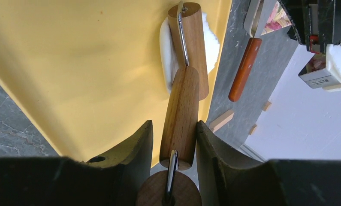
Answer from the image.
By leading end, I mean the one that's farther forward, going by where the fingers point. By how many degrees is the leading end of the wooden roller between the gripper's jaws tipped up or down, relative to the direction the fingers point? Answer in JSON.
{"direction": "down", "degrees": 1}
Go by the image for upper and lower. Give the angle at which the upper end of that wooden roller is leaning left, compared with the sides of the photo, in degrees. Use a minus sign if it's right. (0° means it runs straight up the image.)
-8
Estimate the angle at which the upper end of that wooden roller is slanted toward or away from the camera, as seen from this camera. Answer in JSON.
{"direction": "away", "degrees": 39}
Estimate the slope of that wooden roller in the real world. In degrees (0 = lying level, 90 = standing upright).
41 degrees
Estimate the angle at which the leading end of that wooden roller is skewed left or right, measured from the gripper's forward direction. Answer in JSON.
{"direction": "right", "degrees": 8}
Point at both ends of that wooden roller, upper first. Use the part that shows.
column 189, row 66 and column 174, row 169
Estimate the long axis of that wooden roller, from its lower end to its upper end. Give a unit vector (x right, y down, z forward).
x=0.15, y=-0.75, z=0.64
